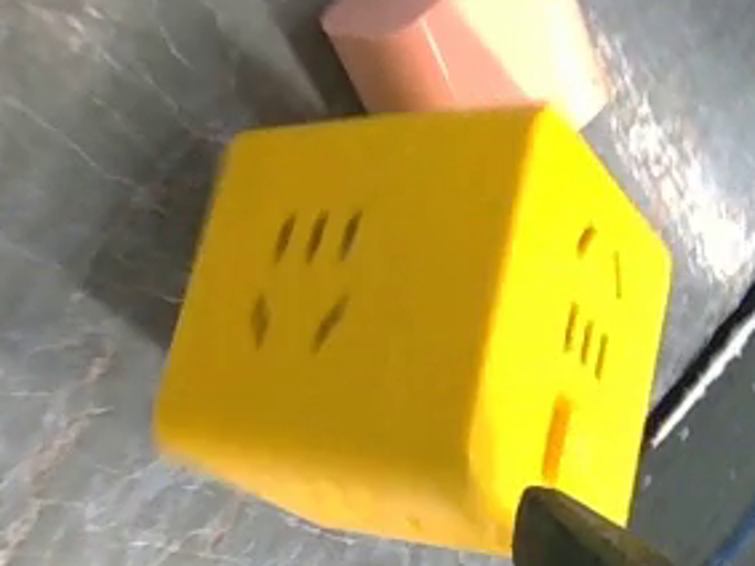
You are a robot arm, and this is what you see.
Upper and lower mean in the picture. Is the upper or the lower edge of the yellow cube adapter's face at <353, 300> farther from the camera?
the upper edge
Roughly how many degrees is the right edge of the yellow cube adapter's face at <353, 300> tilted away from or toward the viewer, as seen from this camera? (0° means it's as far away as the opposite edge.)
toward the viewer by 33 degrees
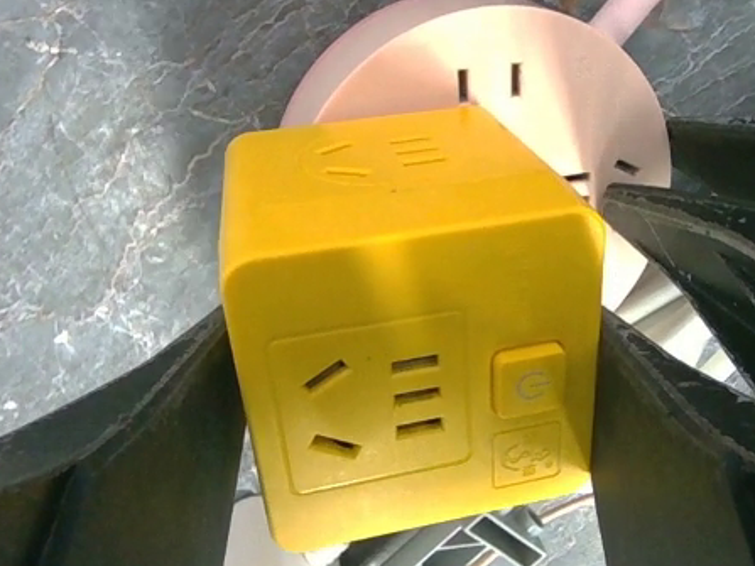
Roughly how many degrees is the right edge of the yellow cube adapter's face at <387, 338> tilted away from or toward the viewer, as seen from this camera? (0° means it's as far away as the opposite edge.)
away from the viewer by 10 degrees
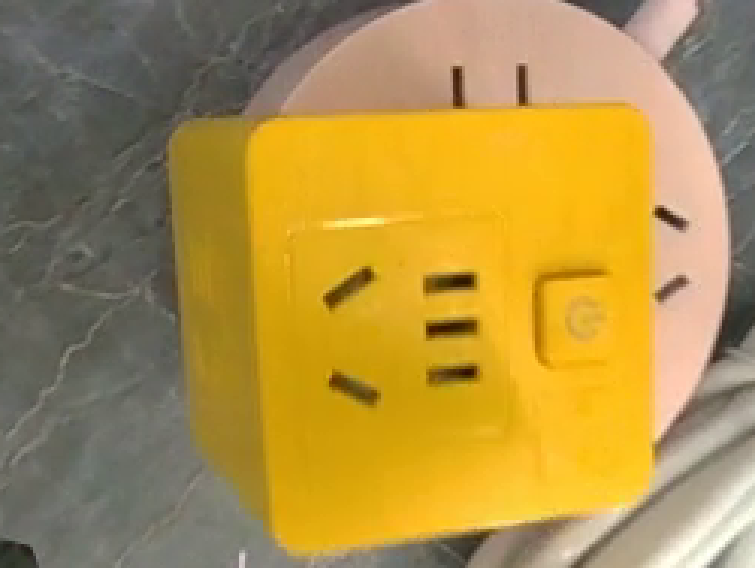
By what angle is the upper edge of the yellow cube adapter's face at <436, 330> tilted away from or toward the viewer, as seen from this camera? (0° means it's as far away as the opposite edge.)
toward the viewer by 8 degrees
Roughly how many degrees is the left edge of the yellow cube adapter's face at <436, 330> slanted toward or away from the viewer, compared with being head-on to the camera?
toward the viewer by 19 degrees
